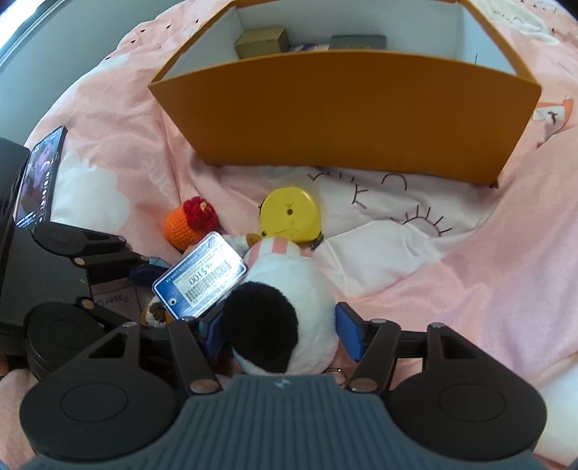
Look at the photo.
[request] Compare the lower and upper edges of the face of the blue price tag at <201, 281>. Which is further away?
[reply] the upper edge
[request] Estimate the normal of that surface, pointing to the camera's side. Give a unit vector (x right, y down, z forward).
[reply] (0.08, -0.43, -0.90)
